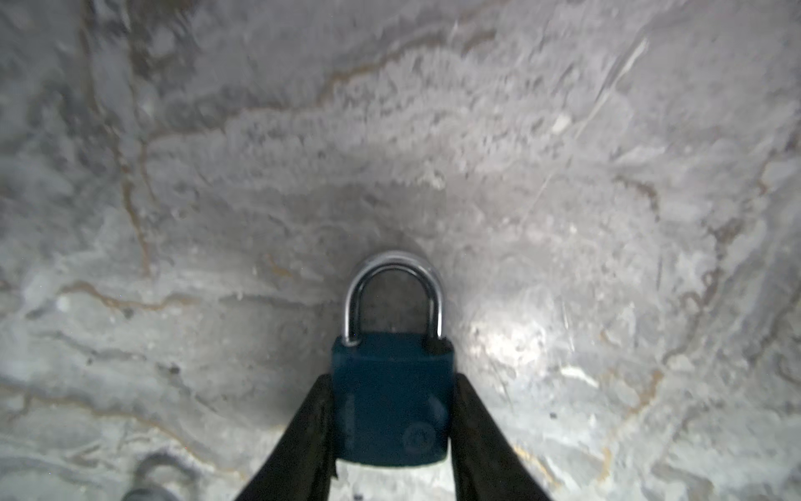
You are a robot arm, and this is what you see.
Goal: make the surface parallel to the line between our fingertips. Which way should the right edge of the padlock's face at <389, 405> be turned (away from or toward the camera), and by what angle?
Turn it 2 degrees away from the camera.
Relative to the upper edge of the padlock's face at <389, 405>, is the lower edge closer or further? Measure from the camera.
Further.
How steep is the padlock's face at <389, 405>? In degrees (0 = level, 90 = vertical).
8 degrees.
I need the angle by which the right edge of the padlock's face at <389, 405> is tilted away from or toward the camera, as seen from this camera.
2 degrees toward the camera.
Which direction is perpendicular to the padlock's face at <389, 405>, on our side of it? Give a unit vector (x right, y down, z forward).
x=0.01, y=0.09, z=-1.00
